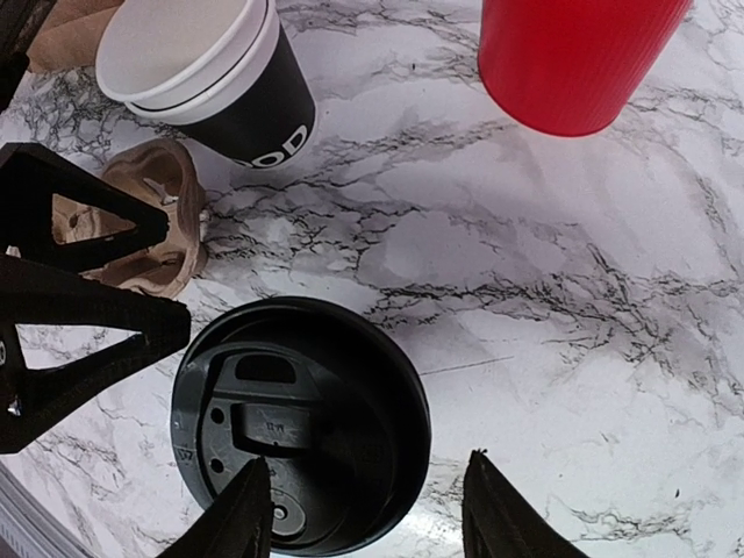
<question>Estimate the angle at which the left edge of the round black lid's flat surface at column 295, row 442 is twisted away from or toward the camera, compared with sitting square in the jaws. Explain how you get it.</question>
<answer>Normal (right, down, forward): [-0.23, -0.03, -0.97]
Line between the fingertips: [1.00, -0.01, 0.02]
Result: away from the camera by 15°</answer>
